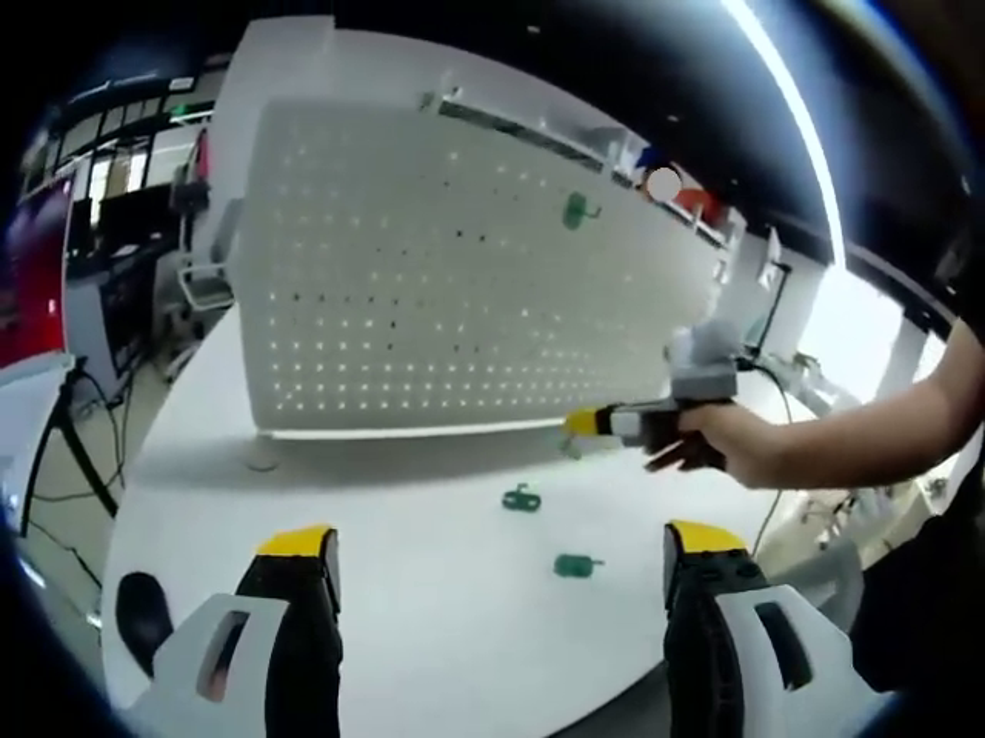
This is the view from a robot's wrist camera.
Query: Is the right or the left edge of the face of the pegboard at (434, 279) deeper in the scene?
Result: Right.
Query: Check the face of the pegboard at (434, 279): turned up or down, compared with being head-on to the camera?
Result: Down.
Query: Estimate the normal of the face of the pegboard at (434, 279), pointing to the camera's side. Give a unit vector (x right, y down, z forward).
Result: (0.39, 0.50, -0.77)
